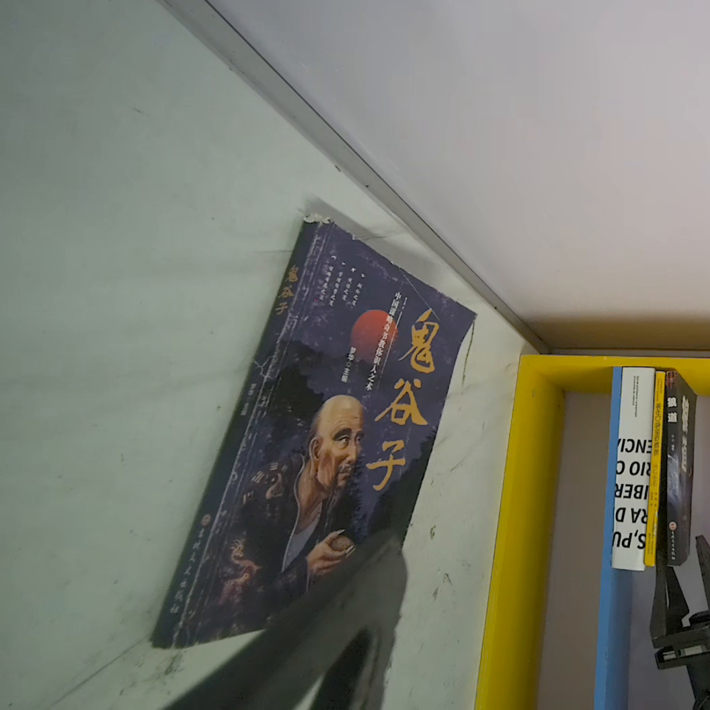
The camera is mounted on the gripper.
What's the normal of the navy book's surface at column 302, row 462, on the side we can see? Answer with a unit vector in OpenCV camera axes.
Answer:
[0.76, 0.04, -0.65]
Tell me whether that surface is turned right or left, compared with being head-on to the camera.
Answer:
Right
